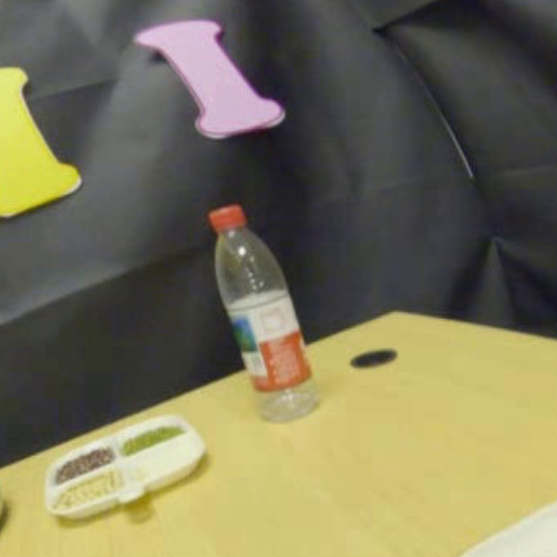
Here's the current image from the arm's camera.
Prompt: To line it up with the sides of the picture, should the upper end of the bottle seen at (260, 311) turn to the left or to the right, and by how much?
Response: Turn it right by 19 degrees

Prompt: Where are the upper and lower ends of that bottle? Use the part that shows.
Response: (221, 208) and (292, 417)

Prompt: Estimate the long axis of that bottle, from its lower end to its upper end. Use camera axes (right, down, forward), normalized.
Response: [-0.27, -0.96, 0.02]

